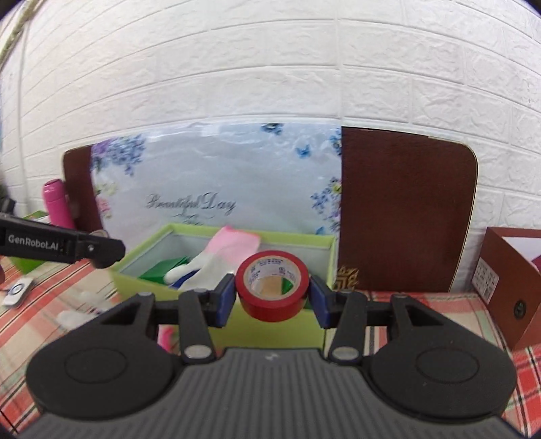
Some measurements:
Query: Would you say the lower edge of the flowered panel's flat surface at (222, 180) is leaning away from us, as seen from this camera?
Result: yep
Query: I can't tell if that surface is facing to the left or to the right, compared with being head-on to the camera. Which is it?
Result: left
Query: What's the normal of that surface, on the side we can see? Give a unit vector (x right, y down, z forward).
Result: (-0.24, 0.33, -0.91)
